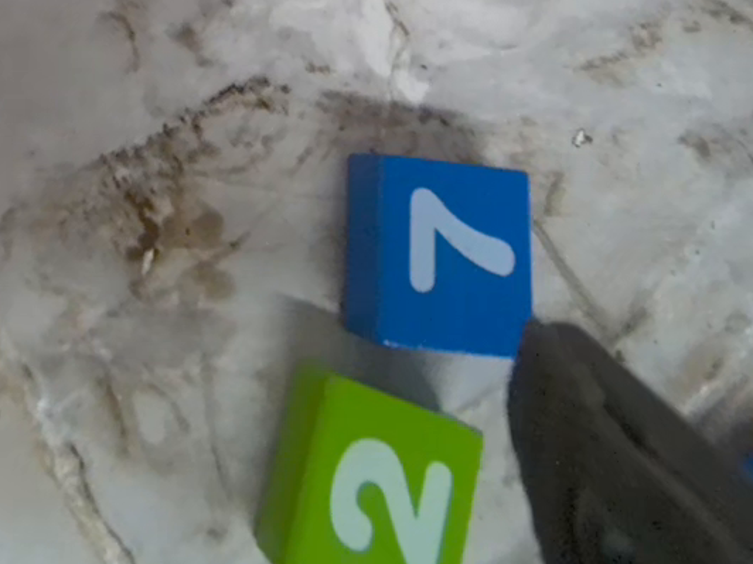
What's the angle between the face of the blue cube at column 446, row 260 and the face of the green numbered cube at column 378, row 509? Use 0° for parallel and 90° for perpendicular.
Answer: 0 degrees.
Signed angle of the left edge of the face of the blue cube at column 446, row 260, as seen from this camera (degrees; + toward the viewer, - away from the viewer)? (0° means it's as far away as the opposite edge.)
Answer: 28
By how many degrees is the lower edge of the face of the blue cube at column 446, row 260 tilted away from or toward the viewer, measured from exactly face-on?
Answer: Away by 5 degrees.
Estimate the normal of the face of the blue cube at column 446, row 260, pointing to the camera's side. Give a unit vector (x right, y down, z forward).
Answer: x=0.40, y=0.10, z=-0.91
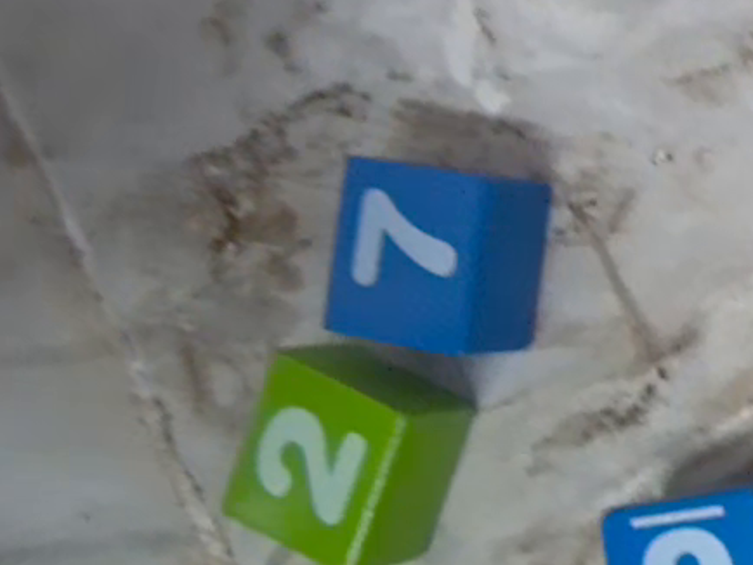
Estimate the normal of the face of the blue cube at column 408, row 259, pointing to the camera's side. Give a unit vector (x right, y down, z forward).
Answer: x=-0.72, y=0.01, z=-0.69
